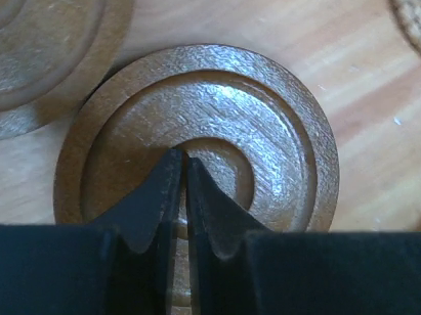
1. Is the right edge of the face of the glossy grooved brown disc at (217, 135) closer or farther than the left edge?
farther
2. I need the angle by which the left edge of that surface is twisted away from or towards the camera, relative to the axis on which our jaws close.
towards by 7 deg
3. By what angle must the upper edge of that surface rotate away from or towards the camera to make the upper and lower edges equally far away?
turn it away from the camera by 14 deg
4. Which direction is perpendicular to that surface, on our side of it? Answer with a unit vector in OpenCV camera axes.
[0.17, 0.29, -0.94]
